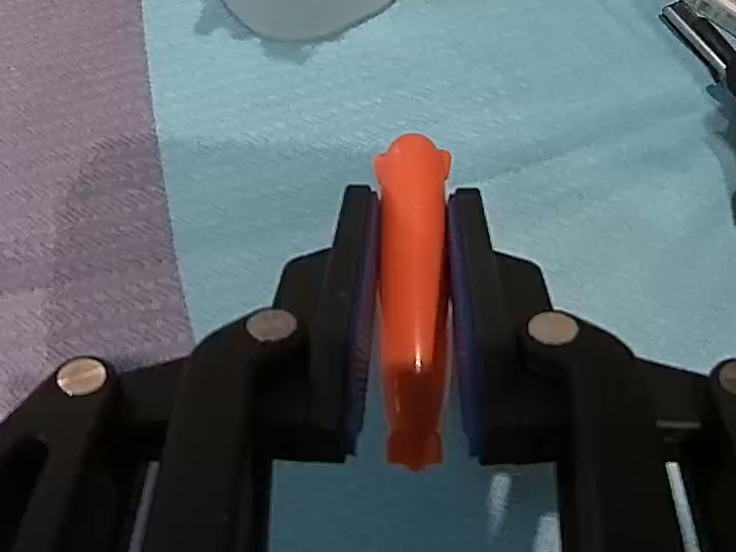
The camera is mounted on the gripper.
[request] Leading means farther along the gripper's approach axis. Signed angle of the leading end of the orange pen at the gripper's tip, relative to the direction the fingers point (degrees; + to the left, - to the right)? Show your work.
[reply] Ends: upper (411, 134); lower (414, 469)
Axis, lower to upper (right, down, forward): x=0.03, y=-0.95, z=0.32
Fingers: x=0.06, y=-0.59, z=0.81
Result: 1
